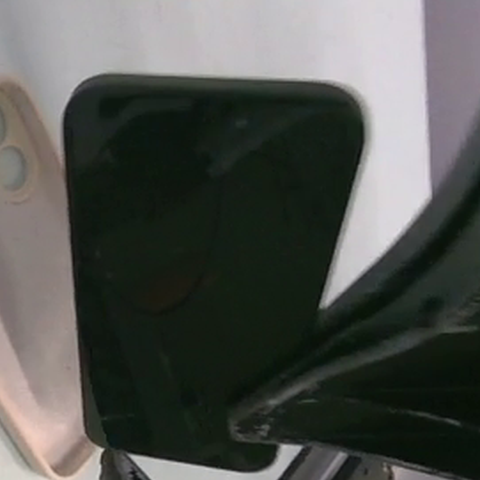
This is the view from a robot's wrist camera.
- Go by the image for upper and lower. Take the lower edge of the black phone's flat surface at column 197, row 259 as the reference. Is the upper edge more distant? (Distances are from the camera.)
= No.
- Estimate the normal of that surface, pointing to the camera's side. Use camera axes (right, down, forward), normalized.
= [0.00, 0.60, -0.80]
